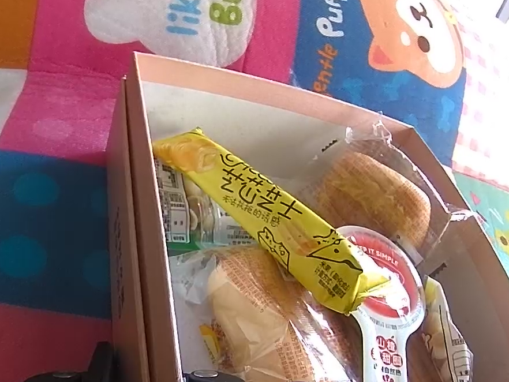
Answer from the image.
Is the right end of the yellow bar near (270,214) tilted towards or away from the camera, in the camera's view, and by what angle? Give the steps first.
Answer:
Ends: right (369,307); left (165,128)
Axis, left to right (right, down, forward): x=0.67, y=0.55, z=-0.49
Result: Towards by 29 degrees
